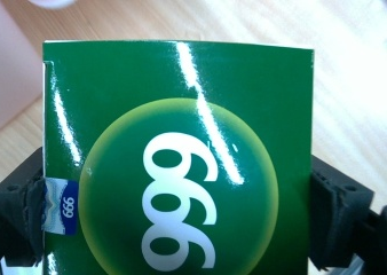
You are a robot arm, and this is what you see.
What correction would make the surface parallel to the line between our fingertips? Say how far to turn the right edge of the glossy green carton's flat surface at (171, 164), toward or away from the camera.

turn it away from the camera by 1°

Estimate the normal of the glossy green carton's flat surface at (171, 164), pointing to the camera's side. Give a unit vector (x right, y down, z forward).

x=0.18, y=0.03, z=-0.98

